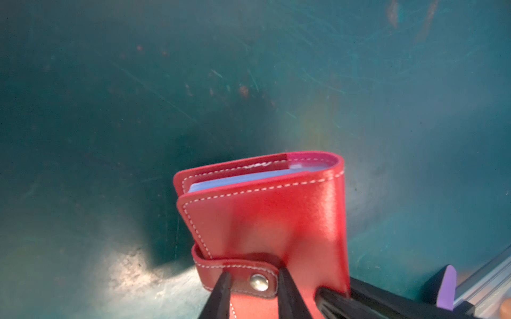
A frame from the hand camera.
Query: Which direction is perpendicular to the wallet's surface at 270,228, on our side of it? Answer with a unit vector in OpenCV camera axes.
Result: x=-0.09, y=0.32, z=-0.94
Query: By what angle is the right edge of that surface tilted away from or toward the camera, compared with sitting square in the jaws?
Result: toward by 6 deg
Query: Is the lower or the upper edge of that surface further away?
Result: lower
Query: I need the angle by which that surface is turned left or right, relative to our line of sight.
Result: left by 1 deg
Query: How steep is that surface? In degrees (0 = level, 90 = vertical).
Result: 28 deg
